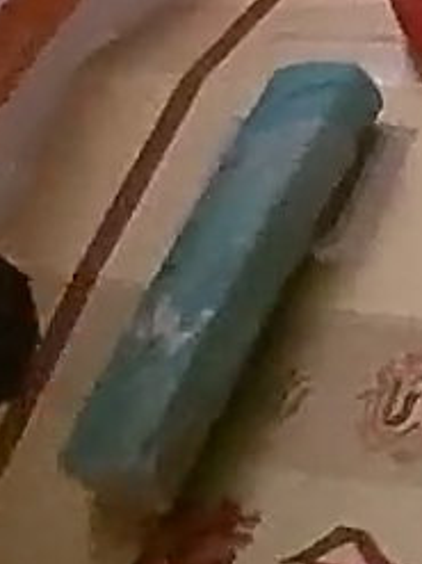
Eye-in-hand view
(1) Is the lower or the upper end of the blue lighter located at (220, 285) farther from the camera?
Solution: the upper end
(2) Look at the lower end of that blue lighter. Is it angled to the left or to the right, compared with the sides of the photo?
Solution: to the left
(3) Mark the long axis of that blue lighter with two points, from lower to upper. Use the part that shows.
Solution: (100, 515) and (350, 60)
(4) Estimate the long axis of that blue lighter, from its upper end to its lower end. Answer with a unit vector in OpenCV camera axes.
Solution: (-0.46, 0.81, -0.37)
